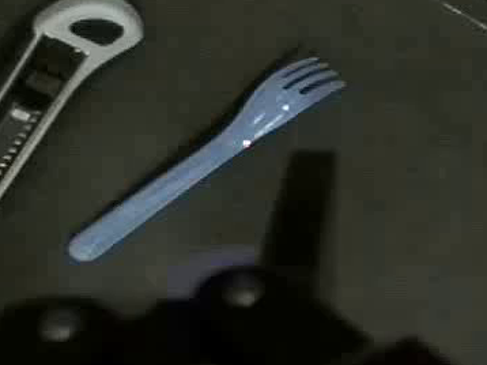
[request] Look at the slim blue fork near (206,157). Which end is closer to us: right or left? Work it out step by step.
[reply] Ends: right (329,63); left (73,259)
Axis, left to right (right, down, forward): x=0.75, y=-0.57, z=-0.33
Result: right
